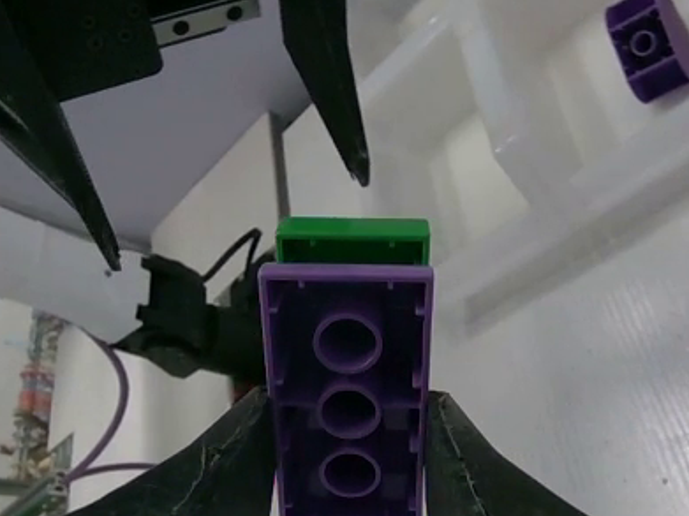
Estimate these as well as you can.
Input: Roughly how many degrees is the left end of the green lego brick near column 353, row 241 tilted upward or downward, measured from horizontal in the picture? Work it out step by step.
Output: Ends: left column 277, row 241; right column 429, row 241
Result: 0 degrees
